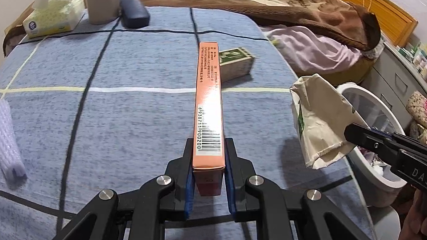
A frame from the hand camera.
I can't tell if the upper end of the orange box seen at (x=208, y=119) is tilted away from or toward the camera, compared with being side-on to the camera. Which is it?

away

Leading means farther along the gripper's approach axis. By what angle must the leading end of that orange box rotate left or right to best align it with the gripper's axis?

0 degrees

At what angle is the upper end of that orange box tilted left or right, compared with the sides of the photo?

0 degrees

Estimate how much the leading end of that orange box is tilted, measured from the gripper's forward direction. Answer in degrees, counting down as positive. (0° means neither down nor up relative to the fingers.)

-35

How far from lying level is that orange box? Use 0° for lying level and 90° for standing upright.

5 degrees

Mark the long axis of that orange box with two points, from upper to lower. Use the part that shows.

(x=208, y=42) and (x=209, y=195)

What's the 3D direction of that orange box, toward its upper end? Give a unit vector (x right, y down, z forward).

x=-0.02, y=-0.84, z=0.54

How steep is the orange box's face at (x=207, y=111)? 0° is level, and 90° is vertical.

11 degrees

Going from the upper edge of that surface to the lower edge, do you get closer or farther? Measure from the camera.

closer

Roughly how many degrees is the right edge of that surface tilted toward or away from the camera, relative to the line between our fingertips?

1 degree toward

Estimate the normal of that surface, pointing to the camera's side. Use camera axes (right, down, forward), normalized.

x=0.01, y=-0.56, z=-0.83

